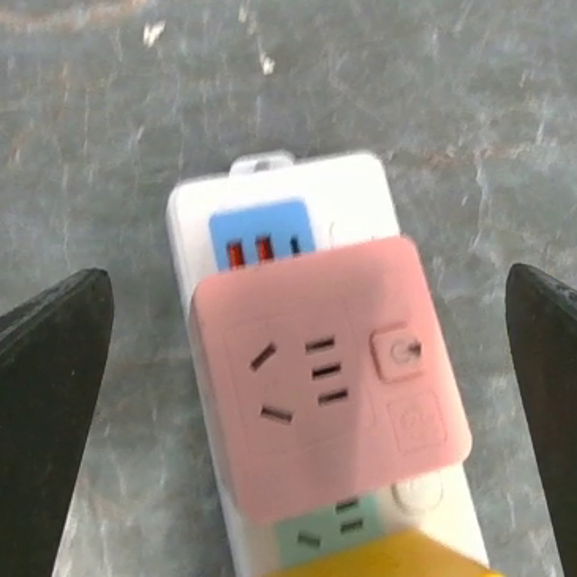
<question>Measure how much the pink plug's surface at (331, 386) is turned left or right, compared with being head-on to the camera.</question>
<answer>12° right</answer>
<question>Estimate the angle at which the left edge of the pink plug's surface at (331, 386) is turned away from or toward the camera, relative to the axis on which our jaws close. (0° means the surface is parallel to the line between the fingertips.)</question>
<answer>11° toward</answer>
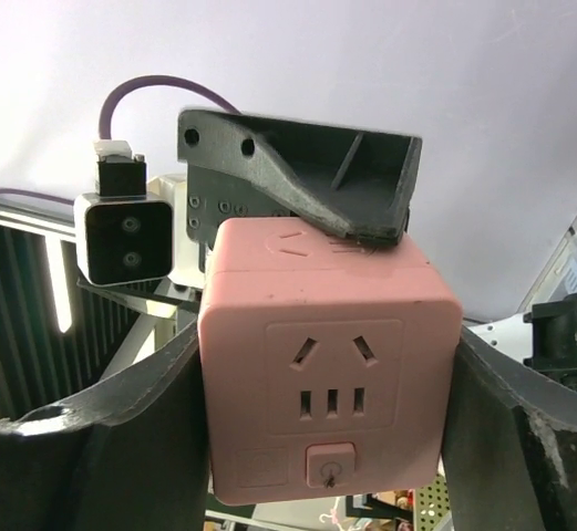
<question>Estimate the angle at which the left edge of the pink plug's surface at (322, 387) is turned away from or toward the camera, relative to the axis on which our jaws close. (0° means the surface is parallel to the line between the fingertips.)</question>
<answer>8° toward</answer>
